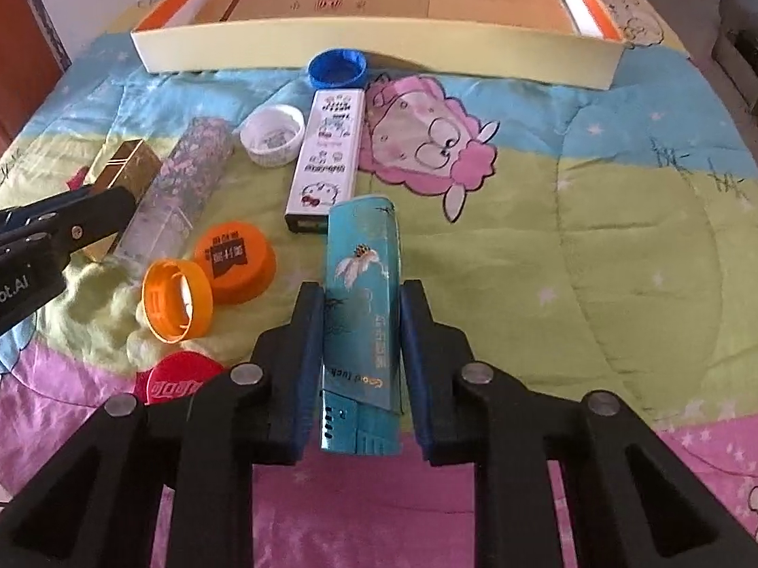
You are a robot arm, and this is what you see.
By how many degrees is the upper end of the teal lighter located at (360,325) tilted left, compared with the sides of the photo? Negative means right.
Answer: -2
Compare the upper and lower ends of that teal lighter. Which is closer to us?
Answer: Lower.
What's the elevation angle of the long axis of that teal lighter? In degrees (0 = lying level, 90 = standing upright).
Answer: 5°.
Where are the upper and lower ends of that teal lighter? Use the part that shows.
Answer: (366,194) and (355,454)
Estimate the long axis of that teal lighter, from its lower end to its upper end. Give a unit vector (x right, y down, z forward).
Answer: (0.02, -0.93, 0.35)
